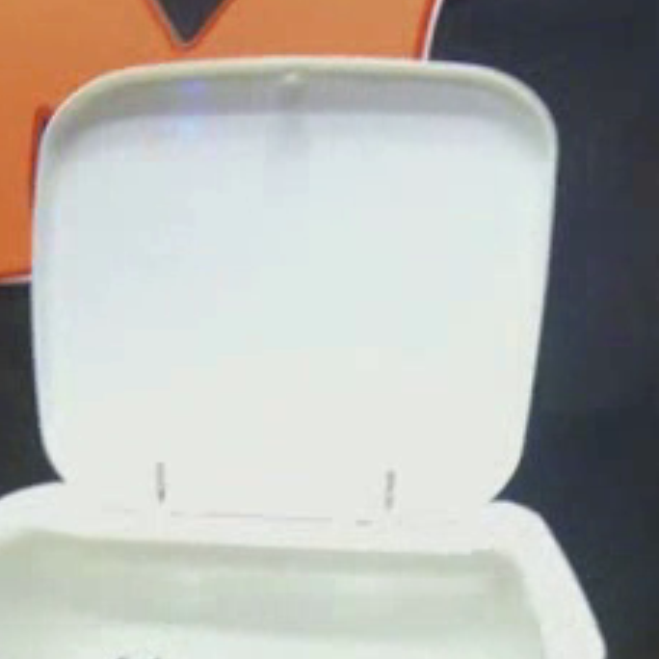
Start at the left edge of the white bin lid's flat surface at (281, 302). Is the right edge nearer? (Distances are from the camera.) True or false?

True

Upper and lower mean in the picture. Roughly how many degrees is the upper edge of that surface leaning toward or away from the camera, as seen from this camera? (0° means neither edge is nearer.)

Toward the camera by 4°

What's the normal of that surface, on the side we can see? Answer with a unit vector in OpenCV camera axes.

(-0.17, 0.10, -0.98)

